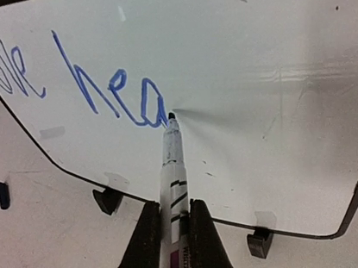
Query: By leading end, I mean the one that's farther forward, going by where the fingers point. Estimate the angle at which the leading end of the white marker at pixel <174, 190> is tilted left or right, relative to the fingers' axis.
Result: 1° left
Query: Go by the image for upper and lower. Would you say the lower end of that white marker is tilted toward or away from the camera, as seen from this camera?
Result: toward
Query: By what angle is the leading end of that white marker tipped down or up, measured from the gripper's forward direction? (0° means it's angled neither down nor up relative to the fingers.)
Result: 5° down
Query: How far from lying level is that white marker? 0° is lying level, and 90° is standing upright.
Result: 27°
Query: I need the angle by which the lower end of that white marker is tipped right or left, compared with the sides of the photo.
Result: 1° right
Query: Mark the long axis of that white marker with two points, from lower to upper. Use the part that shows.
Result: <176, 267> and <172, 113>
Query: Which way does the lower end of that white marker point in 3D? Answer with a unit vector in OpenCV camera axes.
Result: x=0.03, y=0.57, z=-0.82
